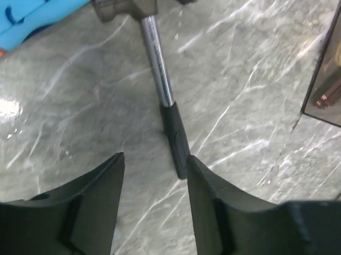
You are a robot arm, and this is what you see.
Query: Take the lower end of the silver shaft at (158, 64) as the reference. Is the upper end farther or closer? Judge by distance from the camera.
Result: Closer.
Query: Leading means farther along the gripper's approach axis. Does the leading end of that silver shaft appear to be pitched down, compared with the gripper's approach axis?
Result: No.
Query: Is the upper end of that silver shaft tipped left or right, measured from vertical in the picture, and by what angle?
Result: 14° left.
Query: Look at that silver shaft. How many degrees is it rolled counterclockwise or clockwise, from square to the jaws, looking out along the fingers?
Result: 14° counterclockwise.
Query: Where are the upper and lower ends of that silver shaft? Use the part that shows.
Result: (146, 17) and (169, 106)
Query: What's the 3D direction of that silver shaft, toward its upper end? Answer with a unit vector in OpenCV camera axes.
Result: [-0.21, -0.83, -0.51]
